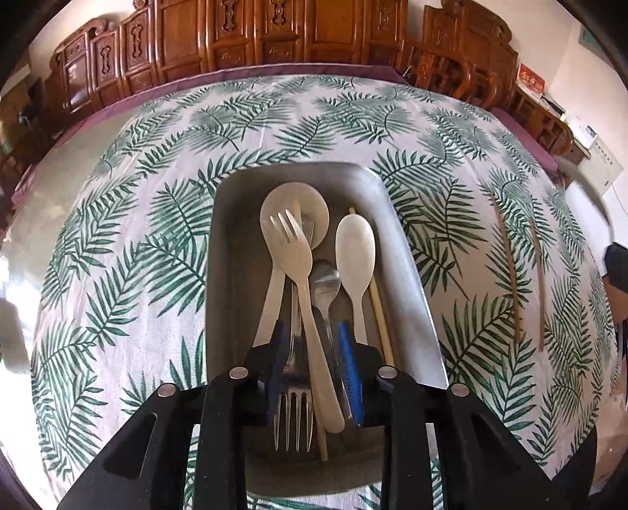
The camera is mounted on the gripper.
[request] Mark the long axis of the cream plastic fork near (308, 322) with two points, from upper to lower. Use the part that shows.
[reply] (283, 210) and (336, 433)
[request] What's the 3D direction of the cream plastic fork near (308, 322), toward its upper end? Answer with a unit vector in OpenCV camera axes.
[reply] x=-0.23, y=-0.89, z=0.38
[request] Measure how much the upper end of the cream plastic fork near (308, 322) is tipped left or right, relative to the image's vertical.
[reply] 13° left
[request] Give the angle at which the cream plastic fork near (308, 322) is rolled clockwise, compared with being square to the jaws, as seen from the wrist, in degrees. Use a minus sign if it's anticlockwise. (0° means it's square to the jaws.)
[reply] -16
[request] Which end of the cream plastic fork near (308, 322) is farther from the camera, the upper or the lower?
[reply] upper
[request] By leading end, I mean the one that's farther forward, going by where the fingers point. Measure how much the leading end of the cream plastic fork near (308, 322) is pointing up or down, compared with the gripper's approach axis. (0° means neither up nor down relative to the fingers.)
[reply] 54° up
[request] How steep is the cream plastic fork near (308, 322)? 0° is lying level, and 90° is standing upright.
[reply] 6°
